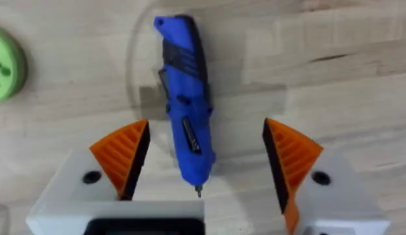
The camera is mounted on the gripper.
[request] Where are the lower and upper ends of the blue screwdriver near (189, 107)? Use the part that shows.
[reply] (200, 197) and (178, 14)
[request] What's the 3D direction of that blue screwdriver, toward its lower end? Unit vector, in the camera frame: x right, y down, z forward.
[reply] [0.10, 0.96, 0.25]
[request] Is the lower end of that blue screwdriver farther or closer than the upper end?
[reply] Farther.
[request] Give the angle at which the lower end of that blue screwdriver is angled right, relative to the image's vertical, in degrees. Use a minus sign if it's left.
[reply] 7
